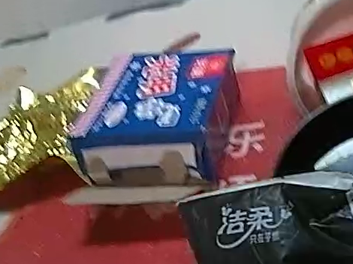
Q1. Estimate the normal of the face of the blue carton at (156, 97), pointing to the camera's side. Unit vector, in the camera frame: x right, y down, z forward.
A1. [-0.23, -0.77, -0.60]

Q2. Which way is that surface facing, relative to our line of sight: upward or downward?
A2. Upward.

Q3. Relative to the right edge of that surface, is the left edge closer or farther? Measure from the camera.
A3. Farther.

